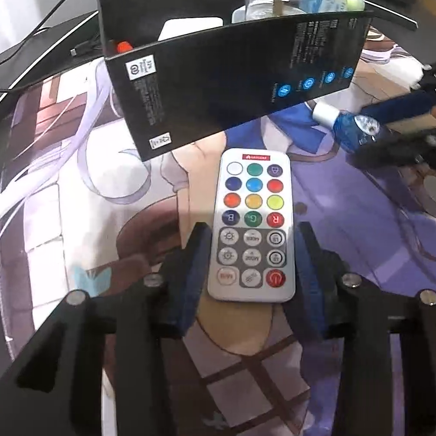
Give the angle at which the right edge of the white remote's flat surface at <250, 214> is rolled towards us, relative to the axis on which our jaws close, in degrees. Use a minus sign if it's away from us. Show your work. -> Normal (right, down, forward): (-0.05, -0.37, -0.93)
Line between the fingertips: (0.99, 0.02, -0.11)
Result: -3
